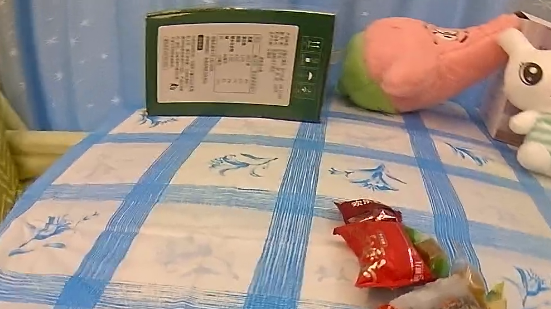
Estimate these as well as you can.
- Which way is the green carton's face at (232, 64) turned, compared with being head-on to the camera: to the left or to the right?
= left
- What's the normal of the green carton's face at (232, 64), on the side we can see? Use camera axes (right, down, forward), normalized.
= [-0.14, 0.34, -0.93]
